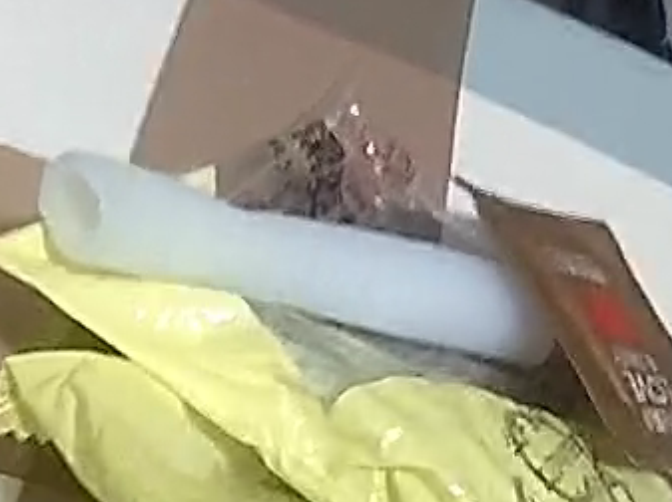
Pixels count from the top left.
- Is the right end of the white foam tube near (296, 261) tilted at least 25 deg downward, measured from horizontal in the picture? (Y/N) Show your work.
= Ends: right (553, 334); left (37, 197)
Result: N
